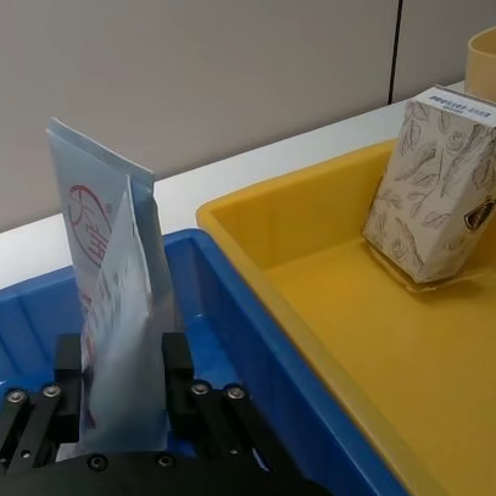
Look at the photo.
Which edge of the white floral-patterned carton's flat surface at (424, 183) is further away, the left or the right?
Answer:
The left edge
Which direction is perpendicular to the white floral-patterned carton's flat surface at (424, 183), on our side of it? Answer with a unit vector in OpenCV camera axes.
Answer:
(-0.90, 0.13, -0.43)
